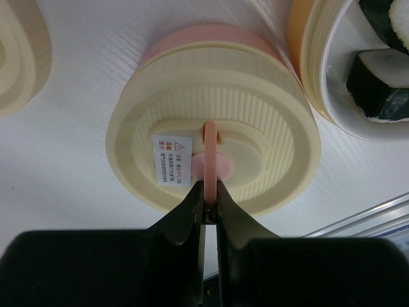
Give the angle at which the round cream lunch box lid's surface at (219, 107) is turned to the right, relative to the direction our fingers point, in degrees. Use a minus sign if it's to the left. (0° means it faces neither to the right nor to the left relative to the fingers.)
-1
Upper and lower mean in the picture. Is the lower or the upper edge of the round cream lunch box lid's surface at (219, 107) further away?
Lower
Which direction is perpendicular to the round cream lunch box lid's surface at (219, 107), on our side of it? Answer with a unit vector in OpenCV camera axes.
x=-0.03, y=0.70, z=-0.71
